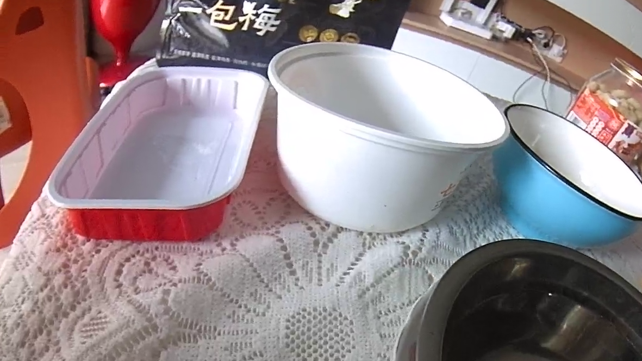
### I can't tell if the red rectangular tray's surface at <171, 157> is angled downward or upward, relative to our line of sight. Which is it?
Upward

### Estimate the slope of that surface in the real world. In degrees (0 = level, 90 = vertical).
1 deg

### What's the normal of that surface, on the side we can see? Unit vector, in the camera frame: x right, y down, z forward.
(0.20, -0.79, -0.58)

